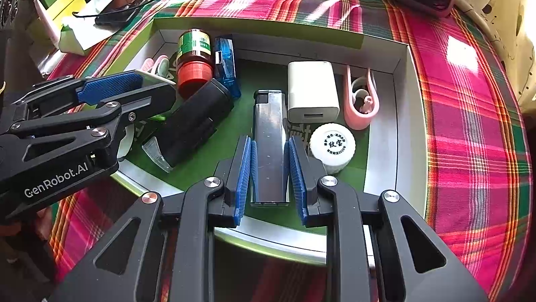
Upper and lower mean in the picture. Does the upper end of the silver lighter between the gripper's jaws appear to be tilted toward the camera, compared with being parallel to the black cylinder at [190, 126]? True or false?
false

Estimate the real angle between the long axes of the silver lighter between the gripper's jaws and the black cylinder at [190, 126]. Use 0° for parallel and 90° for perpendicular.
39°

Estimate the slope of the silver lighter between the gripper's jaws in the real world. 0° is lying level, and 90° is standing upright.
1°

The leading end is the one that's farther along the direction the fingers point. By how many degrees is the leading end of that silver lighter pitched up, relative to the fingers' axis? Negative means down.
37

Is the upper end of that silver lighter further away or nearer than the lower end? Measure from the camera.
further away

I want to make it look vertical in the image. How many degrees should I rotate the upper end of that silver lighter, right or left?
turn it 2° right

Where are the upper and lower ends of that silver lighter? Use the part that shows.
[268, 89] and [271, 206]

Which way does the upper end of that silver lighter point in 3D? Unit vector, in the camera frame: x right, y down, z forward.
(-0.02, -0.93, 0.36)

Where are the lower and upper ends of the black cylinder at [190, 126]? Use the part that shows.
[154, 163] and [226, 89]

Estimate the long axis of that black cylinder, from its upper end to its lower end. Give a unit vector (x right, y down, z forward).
(-0.61, 0.76, -0.23)

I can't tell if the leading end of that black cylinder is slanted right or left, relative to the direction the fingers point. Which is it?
right

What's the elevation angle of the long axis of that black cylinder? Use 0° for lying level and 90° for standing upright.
0°

